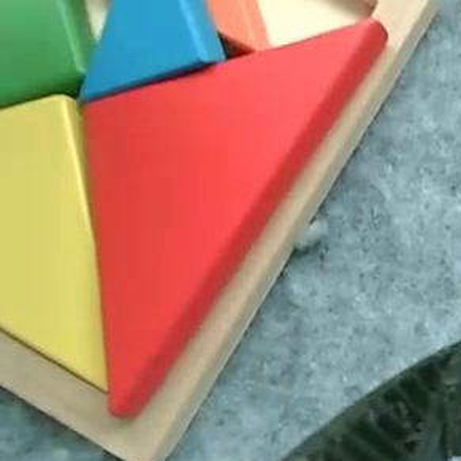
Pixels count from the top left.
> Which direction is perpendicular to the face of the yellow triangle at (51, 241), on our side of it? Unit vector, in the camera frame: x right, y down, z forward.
(-0.38, -0.12, -0.92)
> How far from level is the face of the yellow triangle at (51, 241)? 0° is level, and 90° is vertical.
1°
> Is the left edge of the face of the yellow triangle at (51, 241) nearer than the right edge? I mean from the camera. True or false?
false
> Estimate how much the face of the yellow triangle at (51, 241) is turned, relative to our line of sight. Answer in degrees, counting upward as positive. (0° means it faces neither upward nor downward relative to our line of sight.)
8
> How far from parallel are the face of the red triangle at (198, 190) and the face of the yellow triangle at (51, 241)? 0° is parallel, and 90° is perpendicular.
9°
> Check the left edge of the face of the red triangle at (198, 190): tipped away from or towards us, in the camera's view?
away
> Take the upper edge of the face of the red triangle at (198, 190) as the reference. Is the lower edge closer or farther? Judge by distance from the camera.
closer
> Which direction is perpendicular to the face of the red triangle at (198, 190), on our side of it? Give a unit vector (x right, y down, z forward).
(-0.51, -0.19, -0.84)
